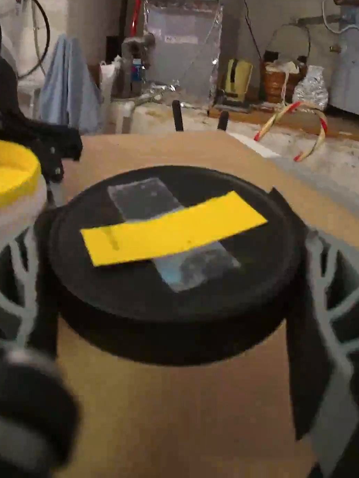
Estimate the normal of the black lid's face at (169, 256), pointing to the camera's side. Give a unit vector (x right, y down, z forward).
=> (-0.02, -0.73, -0.69)
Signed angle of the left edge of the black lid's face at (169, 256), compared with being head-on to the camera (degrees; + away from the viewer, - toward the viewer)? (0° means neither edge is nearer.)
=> 3
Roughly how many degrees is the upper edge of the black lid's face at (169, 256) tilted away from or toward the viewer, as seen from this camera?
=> away from the viewer by 44 deg
